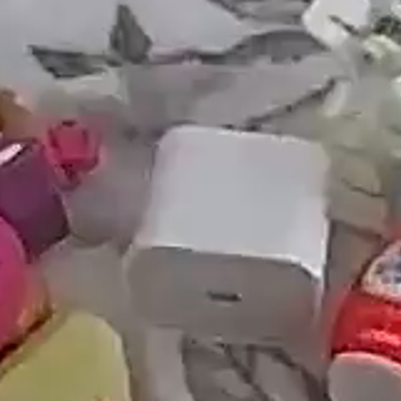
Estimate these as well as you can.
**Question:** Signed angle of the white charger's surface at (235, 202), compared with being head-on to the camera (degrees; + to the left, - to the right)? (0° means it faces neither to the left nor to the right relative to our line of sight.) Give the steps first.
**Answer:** Normal (right, down, forward): [0.01, -0.75, -0.66]
Result: -2

